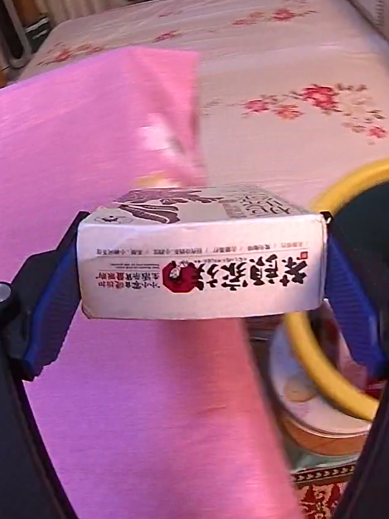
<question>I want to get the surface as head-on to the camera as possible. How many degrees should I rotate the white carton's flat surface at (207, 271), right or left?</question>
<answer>Turn it 2 degrees left.</answer>
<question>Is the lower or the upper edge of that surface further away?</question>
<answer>The lower edge.</answer>
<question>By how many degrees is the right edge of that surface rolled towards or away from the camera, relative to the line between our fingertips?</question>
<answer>1 degree away from the camera.</answer>
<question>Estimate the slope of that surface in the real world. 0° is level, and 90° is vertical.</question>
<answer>43 degrees.</answer>
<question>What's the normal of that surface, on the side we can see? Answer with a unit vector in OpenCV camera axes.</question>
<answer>x=0.00, y=0.20, z=-0.98</answer>
